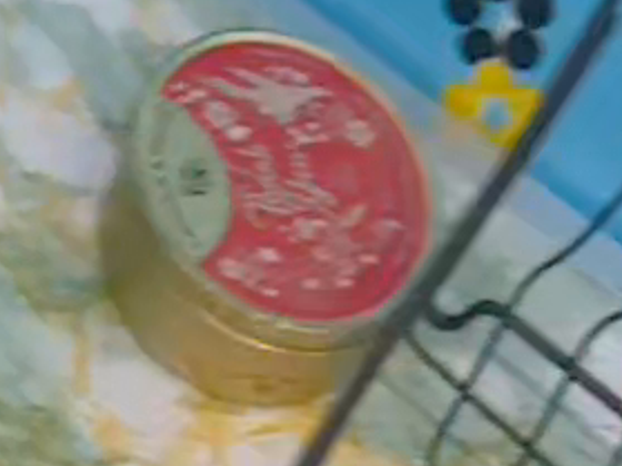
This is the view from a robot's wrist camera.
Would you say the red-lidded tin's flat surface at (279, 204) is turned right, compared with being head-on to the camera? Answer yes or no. yes
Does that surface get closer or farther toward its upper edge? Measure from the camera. farther
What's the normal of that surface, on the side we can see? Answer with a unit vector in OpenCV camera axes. x=0.38, y=-0.57, z=-0.73
